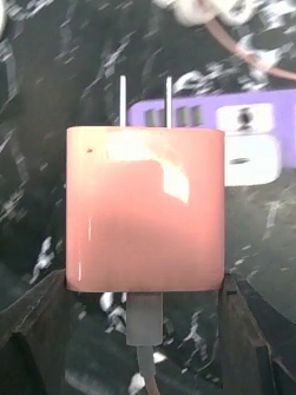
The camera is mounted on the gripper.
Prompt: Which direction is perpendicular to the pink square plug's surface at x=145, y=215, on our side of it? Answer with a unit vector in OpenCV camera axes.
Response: x=0.03, y=0.01, z=-1.00

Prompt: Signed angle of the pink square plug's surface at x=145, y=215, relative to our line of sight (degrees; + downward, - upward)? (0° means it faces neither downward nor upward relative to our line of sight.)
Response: 3

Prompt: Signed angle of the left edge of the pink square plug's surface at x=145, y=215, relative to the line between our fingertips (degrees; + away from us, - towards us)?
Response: -3

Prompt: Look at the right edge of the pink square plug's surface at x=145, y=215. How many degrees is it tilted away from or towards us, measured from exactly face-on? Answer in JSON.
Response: {"direction": "away", "degrees": 1}

